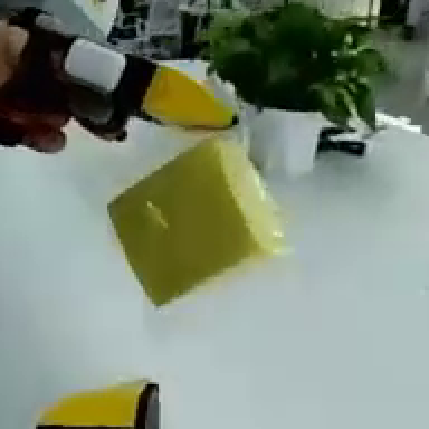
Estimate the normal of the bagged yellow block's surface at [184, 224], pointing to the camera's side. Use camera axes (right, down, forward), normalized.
(-0.43, 0.03, -0.90)
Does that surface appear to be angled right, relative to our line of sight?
no
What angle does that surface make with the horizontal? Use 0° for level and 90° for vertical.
68°
